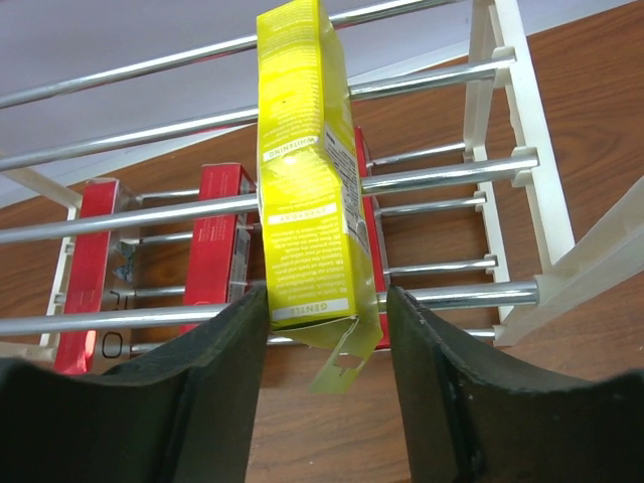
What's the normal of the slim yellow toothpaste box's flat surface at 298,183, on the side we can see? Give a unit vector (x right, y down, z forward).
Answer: [-0.30, -0.35, -0.89]
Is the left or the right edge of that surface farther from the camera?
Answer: the left edge
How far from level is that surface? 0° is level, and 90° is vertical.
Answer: 2°
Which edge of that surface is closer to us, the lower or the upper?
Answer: the lower edge
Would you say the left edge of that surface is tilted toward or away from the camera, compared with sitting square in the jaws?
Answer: away from the camera
